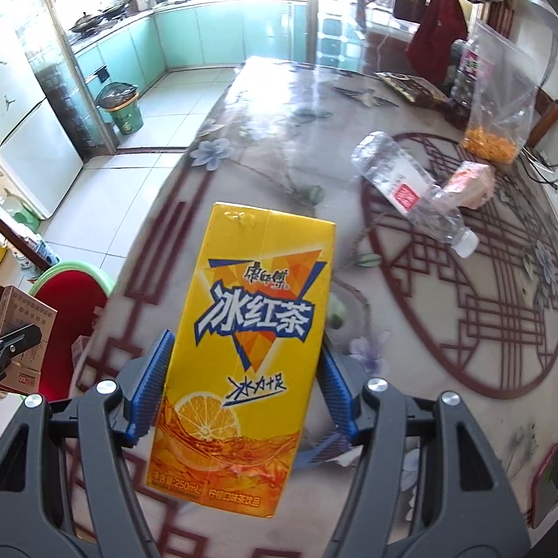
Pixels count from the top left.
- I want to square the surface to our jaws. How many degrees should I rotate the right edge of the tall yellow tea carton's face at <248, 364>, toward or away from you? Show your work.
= Normal (right, down, forward): (0.09, -0.27, -0.96)
Line between the fingertips: (0.99, 0.00, 0.14)
Result: Turn it away from me by 2°
